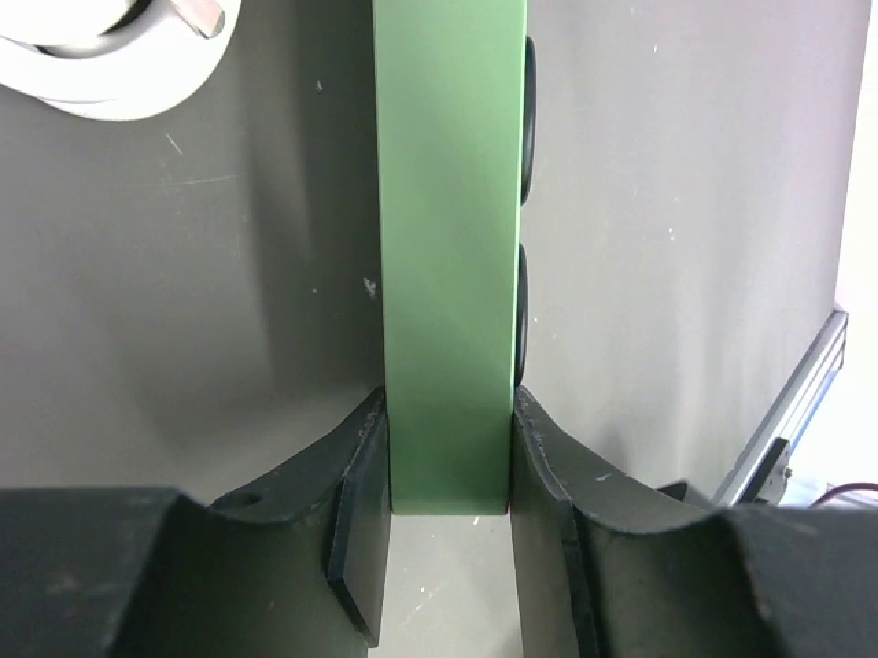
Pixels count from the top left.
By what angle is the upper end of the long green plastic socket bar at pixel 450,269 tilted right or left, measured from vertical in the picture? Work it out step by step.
Ends: upper 452,0; lower 447,513
Result: Right by 1°.
